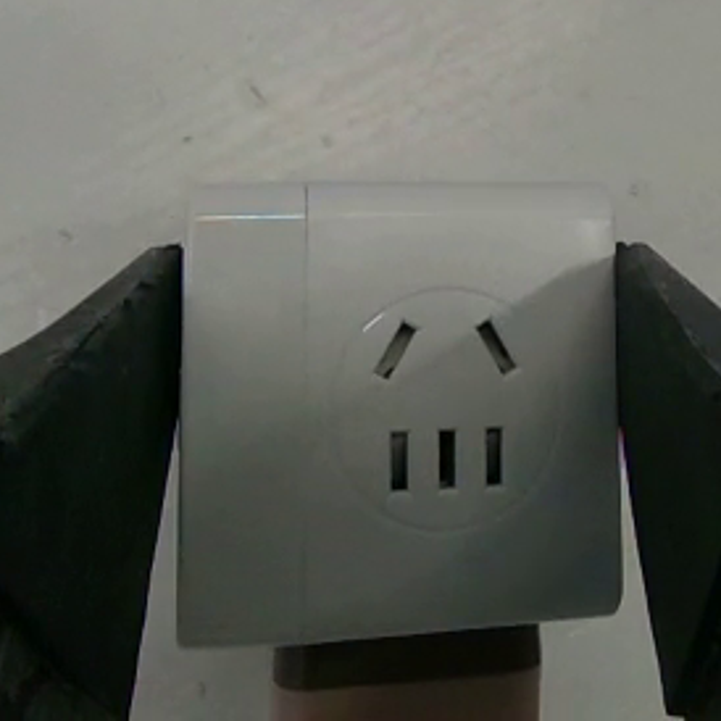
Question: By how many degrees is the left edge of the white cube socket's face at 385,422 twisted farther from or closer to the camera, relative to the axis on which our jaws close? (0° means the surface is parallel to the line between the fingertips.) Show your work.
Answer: Normal (right, down, forward): x=0.11, y=0.13, z=-0.98
Line between the fingertips: x=1.00, y=0.01, z=-0.08
Result: Closer to the camera by 11 degrees.

